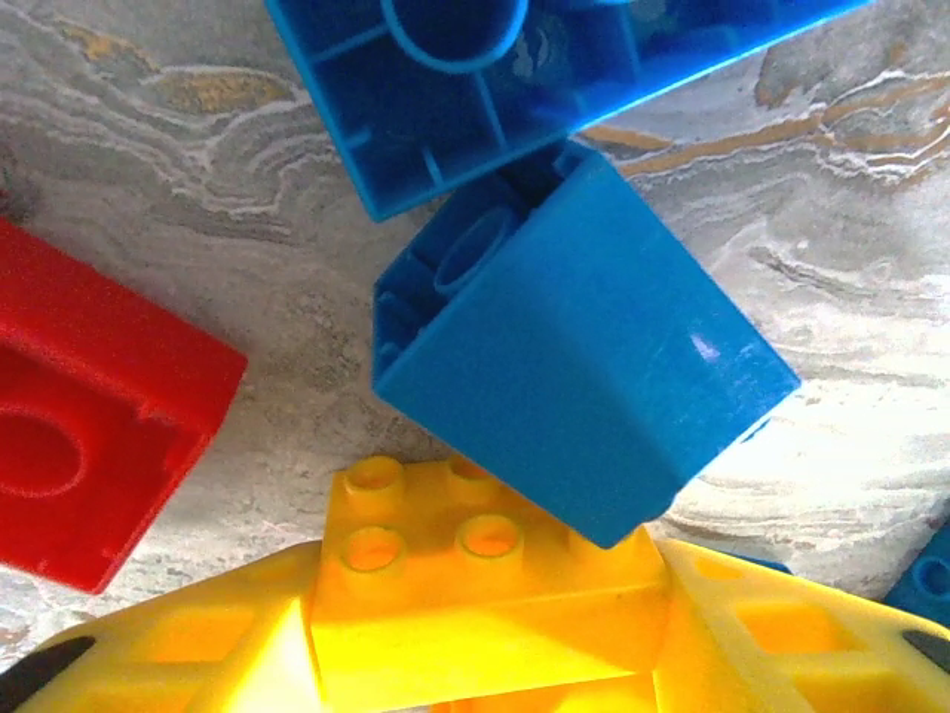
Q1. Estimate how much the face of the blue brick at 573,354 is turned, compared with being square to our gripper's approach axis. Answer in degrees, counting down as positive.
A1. 2

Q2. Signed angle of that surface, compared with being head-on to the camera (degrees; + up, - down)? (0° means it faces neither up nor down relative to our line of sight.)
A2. -28

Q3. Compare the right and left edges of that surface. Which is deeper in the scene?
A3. Right

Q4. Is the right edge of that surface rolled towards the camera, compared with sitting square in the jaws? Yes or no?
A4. No

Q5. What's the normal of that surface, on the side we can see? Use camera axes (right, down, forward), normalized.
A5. (0.13, 0.45, -0.88)

